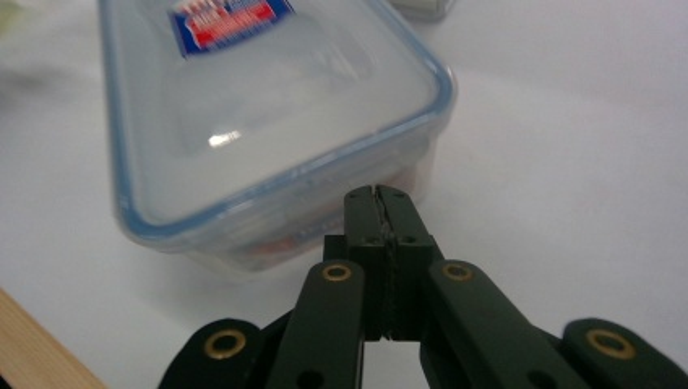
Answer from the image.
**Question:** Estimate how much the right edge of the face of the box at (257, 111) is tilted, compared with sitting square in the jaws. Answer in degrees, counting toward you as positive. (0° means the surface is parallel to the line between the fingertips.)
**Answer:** 9

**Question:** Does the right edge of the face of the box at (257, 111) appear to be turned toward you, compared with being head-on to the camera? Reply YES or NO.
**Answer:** YES

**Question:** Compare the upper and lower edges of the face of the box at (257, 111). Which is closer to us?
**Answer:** lower

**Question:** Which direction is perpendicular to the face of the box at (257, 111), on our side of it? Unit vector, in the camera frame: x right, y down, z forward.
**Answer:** (-0.14, -0.46, -0.87)

